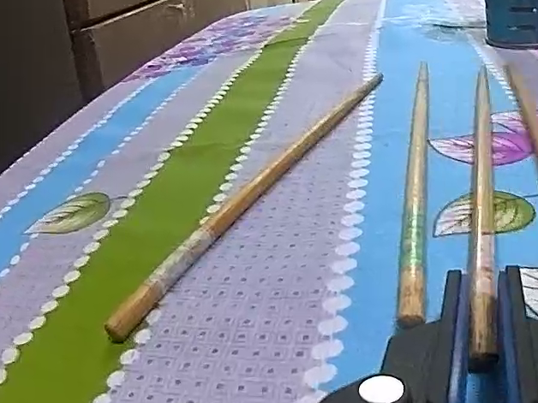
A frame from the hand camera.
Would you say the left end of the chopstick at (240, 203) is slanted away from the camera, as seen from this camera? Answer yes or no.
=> no
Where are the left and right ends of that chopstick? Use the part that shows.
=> (109, 336) and (382, 76)
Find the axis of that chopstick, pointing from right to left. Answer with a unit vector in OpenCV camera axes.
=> (-0.50, 0.49, -0.71)
